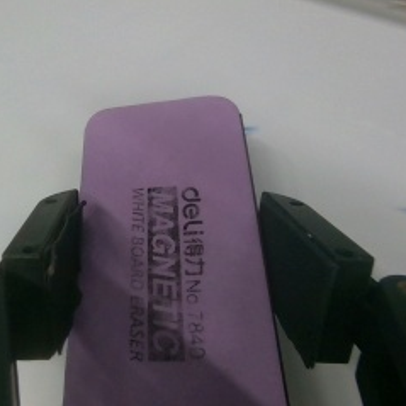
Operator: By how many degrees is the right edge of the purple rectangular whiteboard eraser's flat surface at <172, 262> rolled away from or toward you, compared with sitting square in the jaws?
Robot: toward by 10 degrees
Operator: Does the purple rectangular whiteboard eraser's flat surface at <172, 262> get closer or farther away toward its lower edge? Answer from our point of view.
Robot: closer
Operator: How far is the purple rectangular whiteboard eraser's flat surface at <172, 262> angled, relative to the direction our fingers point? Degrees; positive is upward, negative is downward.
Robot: 42
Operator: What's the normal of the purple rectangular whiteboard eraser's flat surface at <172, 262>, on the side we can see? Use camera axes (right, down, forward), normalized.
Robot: (0.01, -0.40, -0.92)
